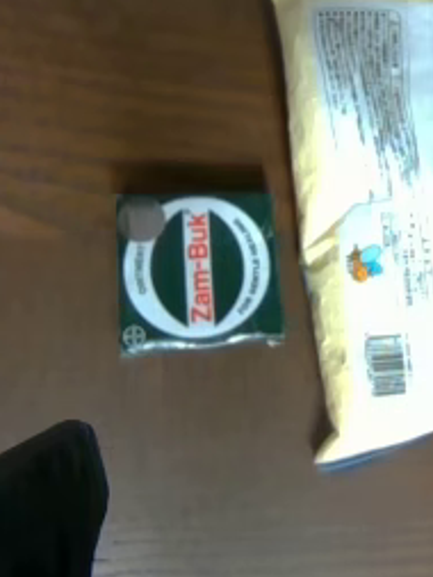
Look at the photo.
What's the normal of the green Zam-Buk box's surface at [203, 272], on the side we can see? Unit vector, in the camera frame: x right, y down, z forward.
(0.08, -0.06, -0.99)
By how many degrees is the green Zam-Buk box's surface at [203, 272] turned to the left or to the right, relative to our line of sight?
4 degrees to the right
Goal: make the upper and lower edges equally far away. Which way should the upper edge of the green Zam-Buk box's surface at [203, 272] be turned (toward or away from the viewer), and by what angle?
turn it 5 degrees toward the viewer
